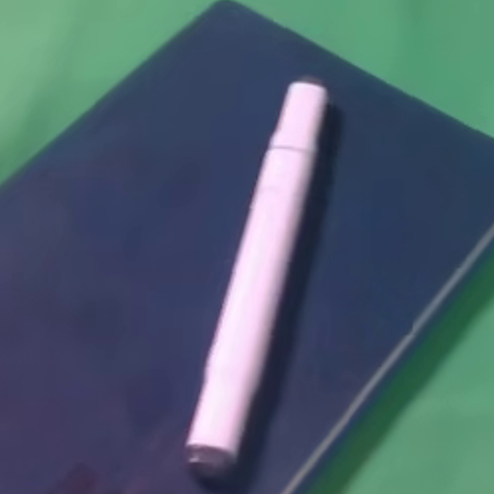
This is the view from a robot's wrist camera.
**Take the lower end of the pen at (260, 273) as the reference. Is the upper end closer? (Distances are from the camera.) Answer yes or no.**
No.

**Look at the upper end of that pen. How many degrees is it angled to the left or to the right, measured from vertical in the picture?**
Right by 15 degrees.

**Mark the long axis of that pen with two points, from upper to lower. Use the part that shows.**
(311, 79) and (206, 479)

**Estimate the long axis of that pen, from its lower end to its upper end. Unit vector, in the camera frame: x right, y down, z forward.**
[0.22, -0.83, 0.51]

